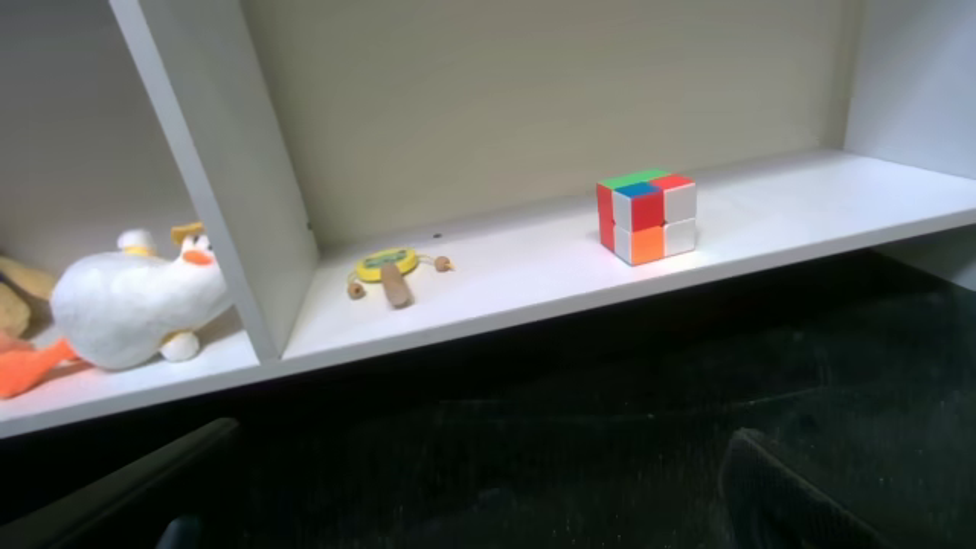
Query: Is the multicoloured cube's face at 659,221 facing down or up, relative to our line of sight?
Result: down
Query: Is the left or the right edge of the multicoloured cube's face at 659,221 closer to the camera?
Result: left
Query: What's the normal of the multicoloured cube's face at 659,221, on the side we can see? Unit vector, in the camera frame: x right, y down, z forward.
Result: [0.21, 0.41, -0.89]
